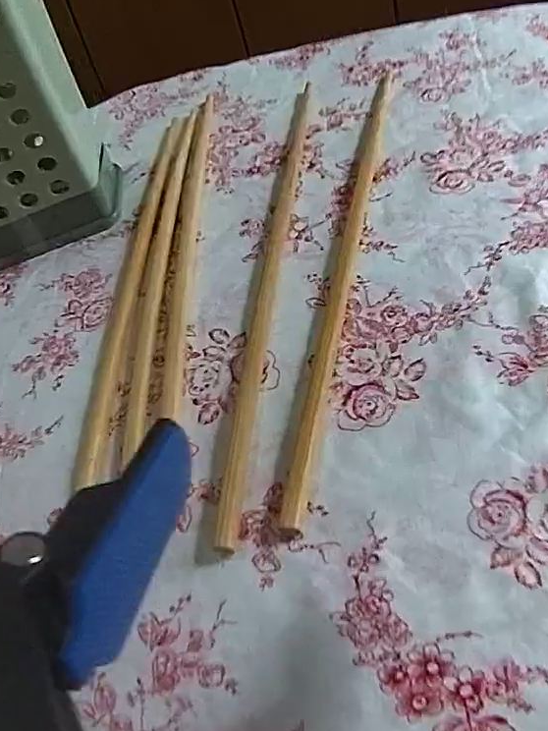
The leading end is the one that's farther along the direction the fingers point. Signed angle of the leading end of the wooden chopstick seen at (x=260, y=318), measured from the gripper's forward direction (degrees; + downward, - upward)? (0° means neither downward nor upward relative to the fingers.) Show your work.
Ends: upper (x=310, y=84); lower (x=223, y=552)
Axis, lower to upper (right, down, forward): [0.13, -0.82, 0.56]
Fingers: [0.16, -0.40, 0.90]
Result: -32
